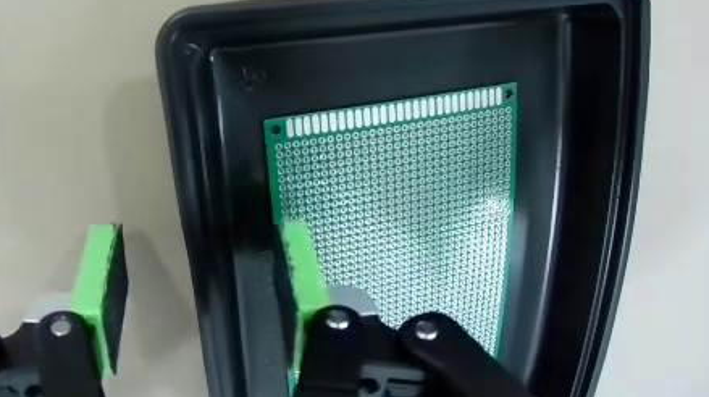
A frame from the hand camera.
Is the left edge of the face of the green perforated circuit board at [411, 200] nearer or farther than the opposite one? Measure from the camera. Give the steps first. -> Normal (right, down, forward): [0.27, 0.39, -0.88]
Result: Nearer.
